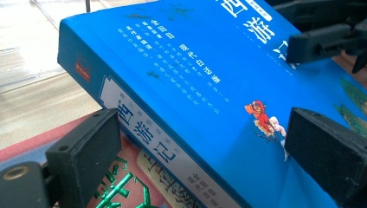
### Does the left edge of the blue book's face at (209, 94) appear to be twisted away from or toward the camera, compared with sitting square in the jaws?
Toward the camera.

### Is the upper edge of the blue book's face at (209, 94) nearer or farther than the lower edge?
Farther.

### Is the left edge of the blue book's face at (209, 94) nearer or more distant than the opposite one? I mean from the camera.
Nearer.

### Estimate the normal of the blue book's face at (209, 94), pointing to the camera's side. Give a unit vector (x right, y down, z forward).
(0.36, -0.50, -0.79)

